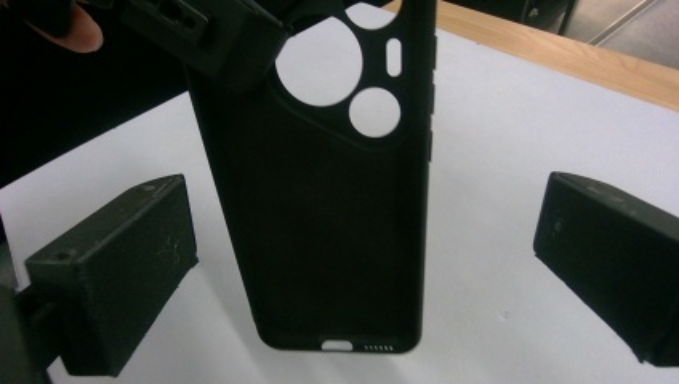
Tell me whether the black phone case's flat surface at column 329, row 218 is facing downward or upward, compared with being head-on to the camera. Down.
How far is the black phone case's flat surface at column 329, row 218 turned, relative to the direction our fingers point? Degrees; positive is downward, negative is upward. 8
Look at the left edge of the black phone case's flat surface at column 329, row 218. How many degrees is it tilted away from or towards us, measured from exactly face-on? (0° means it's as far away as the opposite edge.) 6° away.
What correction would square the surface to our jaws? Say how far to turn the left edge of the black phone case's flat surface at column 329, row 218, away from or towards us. Turn it 4° towards us.
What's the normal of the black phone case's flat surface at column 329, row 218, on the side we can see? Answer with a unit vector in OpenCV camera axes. [-0.07, 0.43, -0.90]
